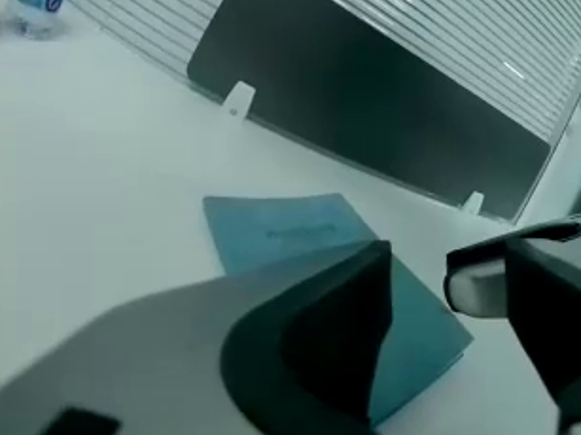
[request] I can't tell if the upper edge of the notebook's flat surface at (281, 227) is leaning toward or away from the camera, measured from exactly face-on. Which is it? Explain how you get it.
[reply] Normal (right, down, forward): (0.24, -0.77, -0.59)
Result: Away.
